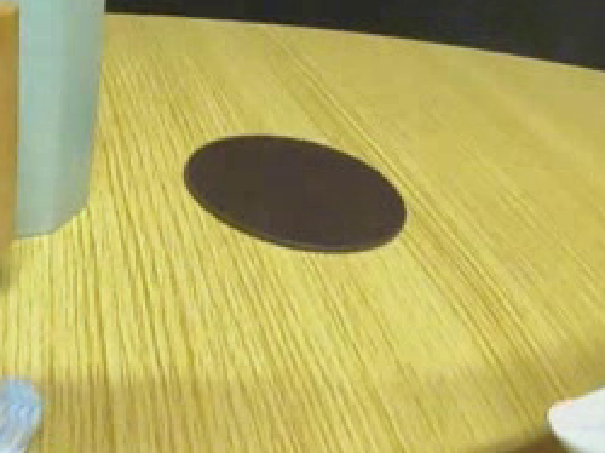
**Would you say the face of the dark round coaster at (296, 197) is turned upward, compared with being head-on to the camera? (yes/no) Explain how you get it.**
Normal (right, down, forward): (0.25, -0.80, -0.55)
Result: Yes.

